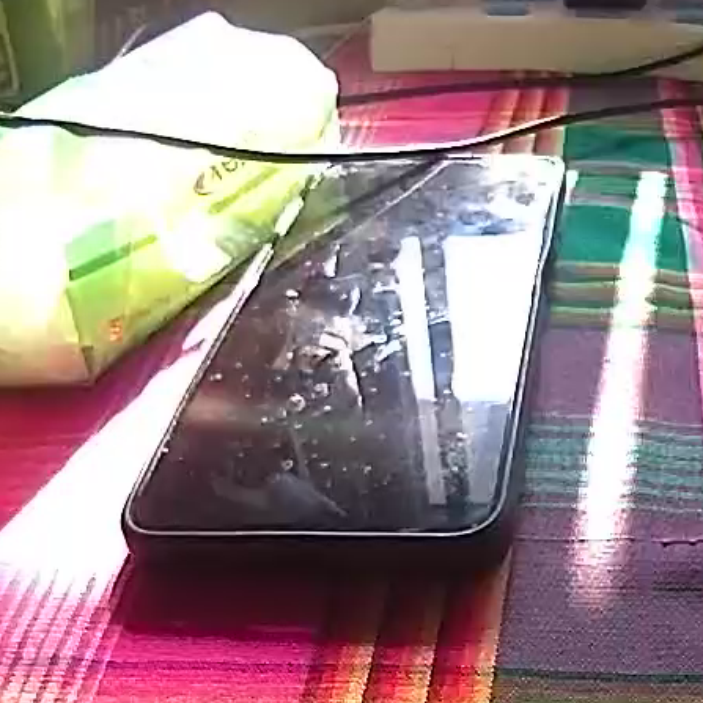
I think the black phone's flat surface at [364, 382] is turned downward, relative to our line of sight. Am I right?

no

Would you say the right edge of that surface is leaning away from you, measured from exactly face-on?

no

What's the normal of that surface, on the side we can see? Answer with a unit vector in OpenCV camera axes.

(-0.13, -0.83, -0.54)

